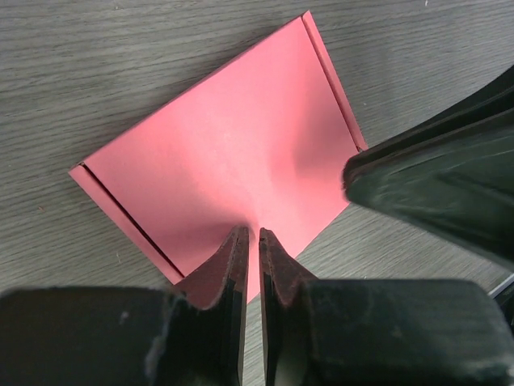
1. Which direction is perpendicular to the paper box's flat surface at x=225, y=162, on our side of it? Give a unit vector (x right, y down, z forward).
x=0.47, y=0.17, z=-0.86
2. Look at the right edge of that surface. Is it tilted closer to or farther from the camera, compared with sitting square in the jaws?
farther
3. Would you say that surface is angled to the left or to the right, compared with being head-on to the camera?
right
